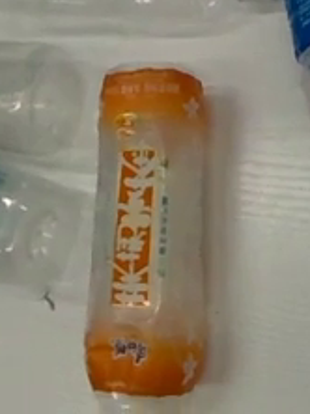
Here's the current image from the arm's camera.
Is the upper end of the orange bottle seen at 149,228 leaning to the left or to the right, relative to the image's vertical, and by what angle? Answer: 2 deg right.
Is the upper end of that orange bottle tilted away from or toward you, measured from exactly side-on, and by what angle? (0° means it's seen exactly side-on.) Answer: 3 deg away.
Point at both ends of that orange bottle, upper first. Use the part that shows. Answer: 155,67 and 142,411
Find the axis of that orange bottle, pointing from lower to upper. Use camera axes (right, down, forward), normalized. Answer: [0.03, -1.00, 0.08]
